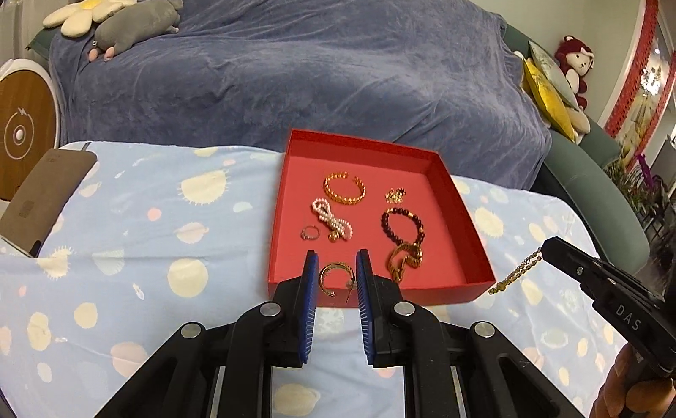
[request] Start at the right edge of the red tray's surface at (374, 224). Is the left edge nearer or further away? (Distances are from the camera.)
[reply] Nearer.
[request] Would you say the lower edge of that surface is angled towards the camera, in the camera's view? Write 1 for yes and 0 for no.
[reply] 1
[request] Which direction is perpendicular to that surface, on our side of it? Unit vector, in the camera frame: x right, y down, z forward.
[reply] (0.20, -0.66, -0.73)
